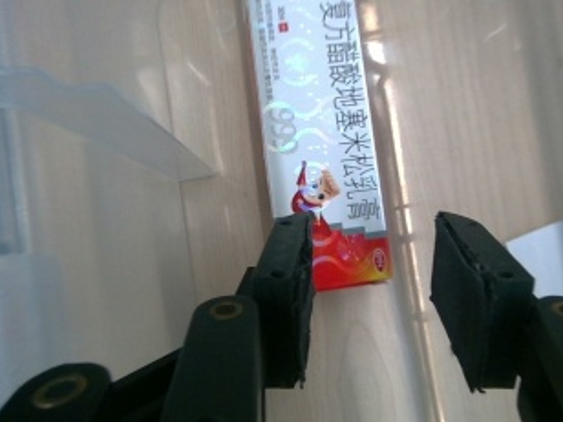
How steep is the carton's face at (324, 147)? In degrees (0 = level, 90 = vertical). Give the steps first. Normal (right, down, forward): [-0.11, -0.06, -0.99]
Up: [-0.06, -0.07, -1.00]
Result: 3°.
